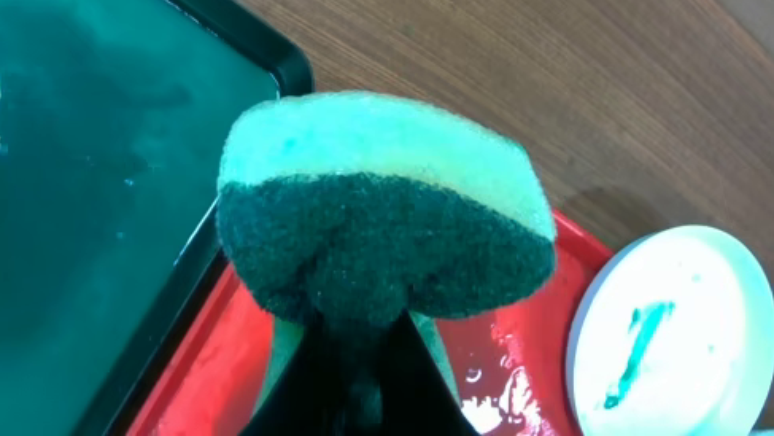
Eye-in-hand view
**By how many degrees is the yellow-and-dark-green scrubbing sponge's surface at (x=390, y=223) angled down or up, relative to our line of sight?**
down by 44 deg

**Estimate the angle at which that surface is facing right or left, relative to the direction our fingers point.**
right by 3 deg

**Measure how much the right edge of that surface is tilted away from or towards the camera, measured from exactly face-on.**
away from the camera by 6 deg

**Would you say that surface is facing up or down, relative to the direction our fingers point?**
down

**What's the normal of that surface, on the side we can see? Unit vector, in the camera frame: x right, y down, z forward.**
x=0.08, y=0.69, z=-0.72

